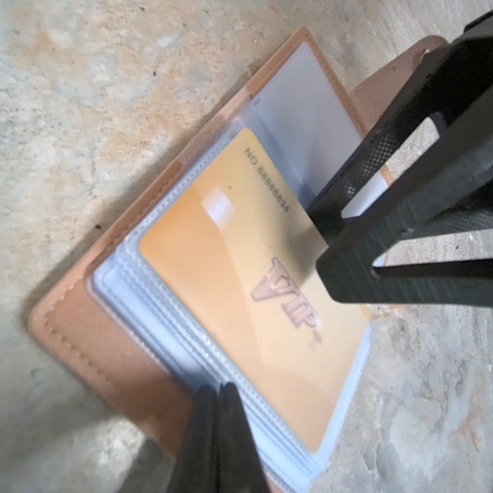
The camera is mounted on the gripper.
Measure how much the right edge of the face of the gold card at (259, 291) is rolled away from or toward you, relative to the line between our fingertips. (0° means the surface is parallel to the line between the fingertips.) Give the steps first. Normal (right, down, forward): x=0.62, y=-0.13, z=-0.77
Line between the fingertips: x=1.00, y=-0.01, z=0.10
Result: 33 degrees away from me.
